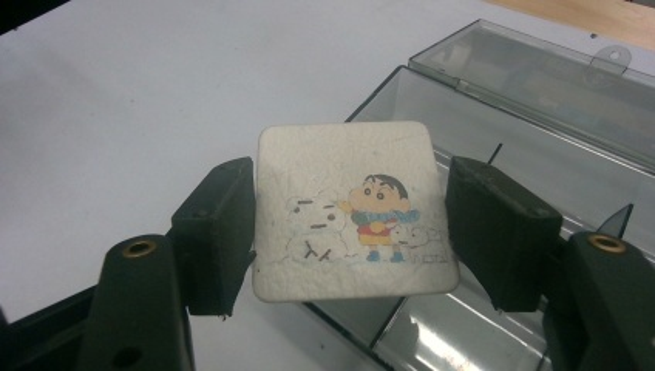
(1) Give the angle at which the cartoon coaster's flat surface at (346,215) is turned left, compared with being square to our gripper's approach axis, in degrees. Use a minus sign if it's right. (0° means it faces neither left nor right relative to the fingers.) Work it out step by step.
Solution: Normal (right, down, forward): [0.06, -0.39, -0.92]
Fingers: [-0.01, -0.31, 0.95]
Result: -4
